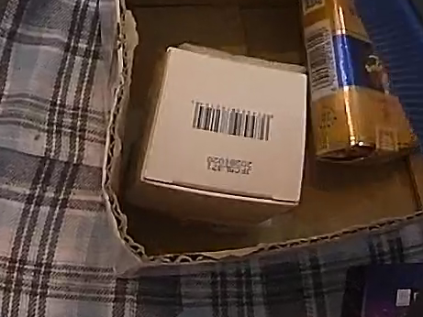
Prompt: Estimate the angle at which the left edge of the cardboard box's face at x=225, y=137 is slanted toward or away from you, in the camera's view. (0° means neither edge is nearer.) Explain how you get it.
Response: Normal (right, down, forward): [0.27, -0.27, -0.93]
Result: 17 degrees toward

